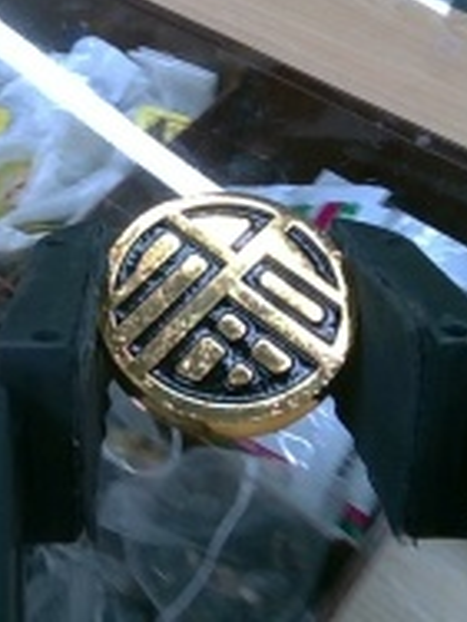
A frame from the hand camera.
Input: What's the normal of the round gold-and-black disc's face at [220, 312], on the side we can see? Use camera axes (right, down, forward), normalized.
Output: (0.00, -0.46, -0.89)
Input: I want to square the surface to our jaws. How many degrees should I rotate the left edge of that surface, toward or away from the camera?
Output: turn it toward the camera by 6°
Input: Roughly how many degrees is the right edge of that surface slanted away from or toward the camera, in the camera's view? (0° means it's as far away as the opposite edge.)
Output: toward the camera by 1°
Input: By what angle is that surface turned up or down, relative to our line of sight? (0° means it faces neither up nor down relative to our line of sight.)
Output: up by 27°
